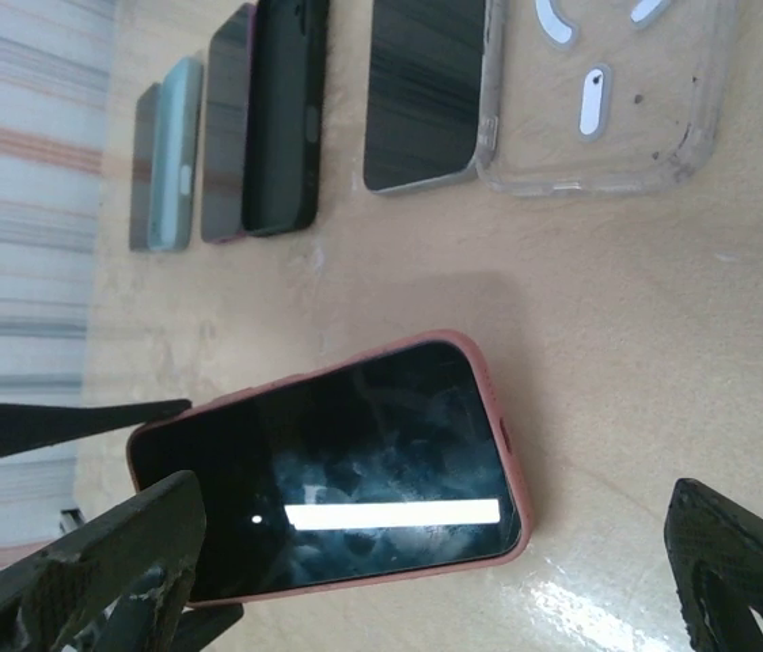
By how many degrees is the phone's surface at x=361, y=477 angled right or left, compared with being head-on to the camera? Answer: 26° left
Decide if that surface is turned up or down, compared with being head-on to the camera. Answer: Down
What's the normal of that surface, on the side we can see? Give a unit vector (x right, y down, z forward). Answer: x=-0.38, y=0.08, z=-0.92
